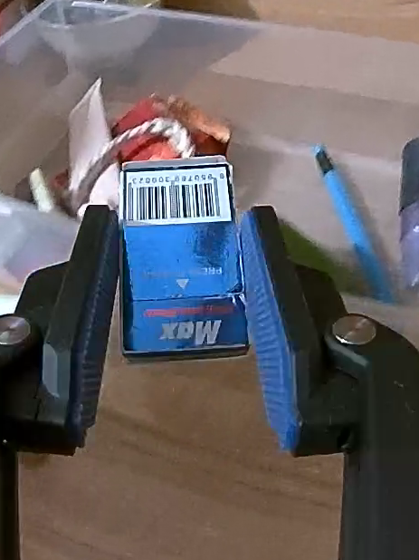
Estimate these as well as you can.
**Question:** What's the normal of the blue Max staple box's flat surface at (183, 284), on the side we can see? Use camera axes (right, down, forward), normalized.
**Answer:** [0.03, -0.29, -0.96]

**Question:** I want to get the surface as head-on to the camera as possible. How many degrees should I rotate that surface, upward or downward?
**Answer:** turn it down by 16°

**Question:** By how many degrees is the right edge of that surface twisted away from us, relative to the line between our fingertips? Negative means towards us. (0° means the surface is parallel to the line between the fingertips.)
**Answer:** -2

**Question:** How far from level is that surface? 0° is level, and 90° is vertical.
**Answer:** 19°

